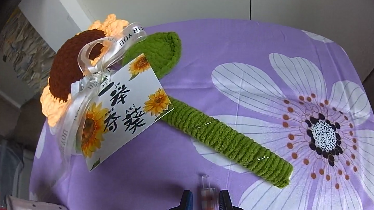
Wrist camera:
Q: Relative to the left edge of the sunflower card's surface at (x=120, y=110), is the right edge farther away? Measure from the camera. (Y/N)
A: N
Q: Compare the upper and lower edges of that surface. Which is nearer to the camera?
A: The lower edge.
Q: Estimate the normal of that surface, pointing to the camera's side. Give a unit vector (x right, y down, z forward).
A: x=-0.24, y=-0.42, z=-0.88
